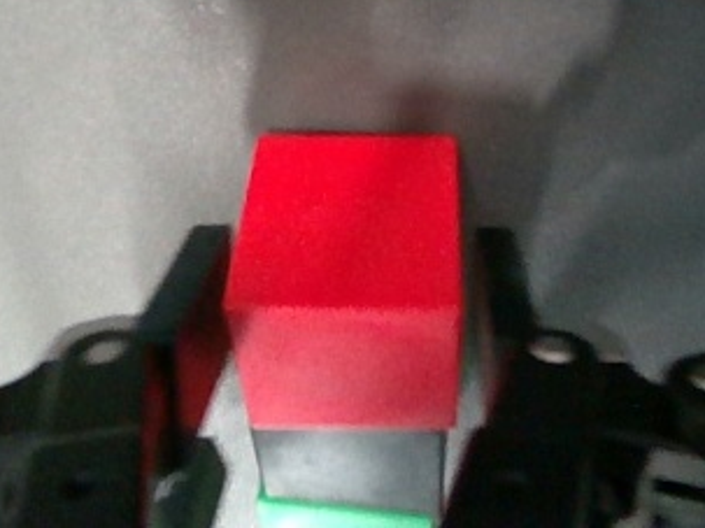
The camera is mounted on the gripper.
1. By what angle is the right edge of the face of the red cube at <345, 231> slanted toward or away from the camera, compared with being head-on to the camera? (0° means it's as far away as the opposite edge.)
4 deg toward
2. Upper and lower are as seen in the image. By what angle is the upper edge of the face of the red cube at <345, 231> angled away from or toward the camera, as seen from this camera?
35 deg away
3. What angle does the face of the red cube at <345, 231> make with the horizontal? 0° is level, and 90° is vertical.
86 deg
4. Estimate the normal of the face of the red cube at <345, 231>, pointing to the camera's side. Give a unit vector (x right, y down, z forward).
(-0.05, -0.55, -0.84)
